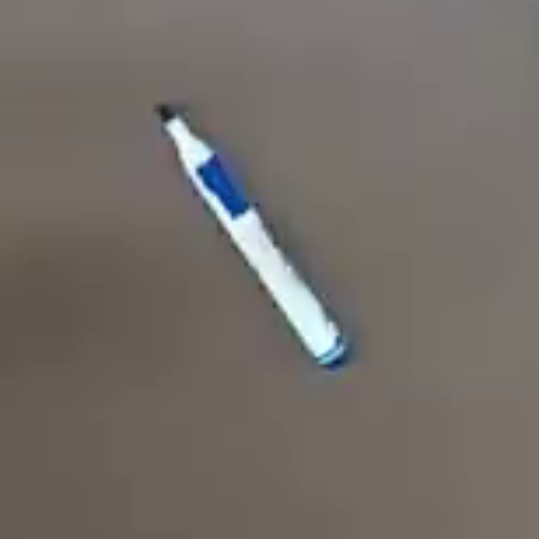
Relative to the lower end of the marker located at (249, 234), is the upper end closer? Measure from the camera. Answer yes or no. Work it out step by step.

Ends: upper (162, 107); lower (340, 366)
Axis, lower to upper (right, down, forward): (-0.56, -0.80, -0.20)
Result: Yes.

